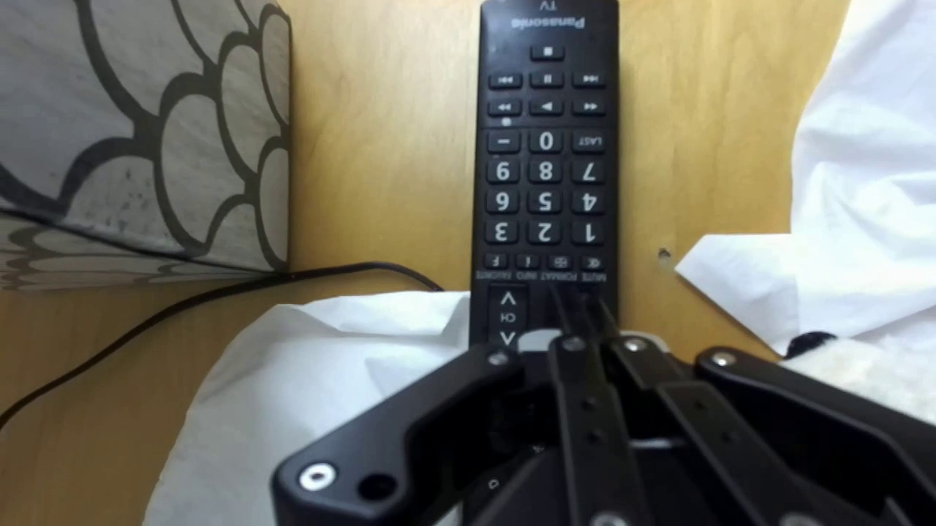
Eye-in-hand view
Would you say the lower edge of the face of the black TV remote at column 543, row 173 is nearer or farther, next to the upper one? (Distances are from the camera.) Nearer
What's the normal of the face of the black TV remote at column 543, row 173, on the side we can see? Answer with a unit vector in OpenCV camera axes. (-0.13, -0.12, -0.98)
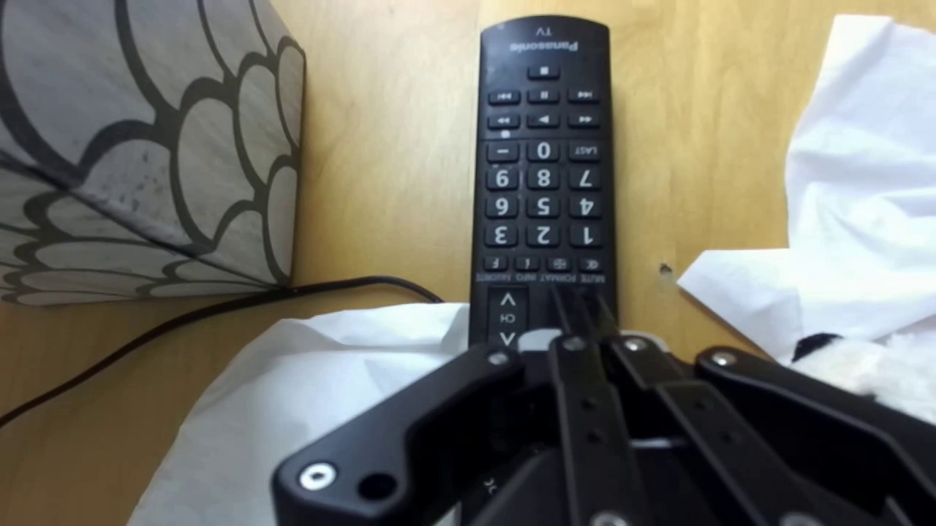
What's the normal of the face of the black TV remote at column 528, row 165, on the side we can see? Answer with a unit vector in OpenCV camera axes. (-0.12, -0.25, -0.96)
